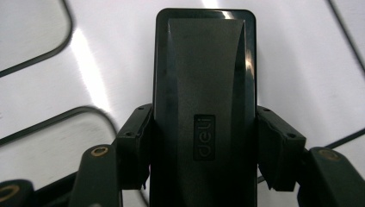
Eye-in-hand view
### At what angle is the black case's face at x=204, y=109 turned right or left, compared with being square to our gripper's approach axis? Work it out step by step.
Normal (right, down, forward): [-0.02, -0.12, -0.99]
Fingers: [-0.01, -0.31, 0.95]
Result: 2 deg left

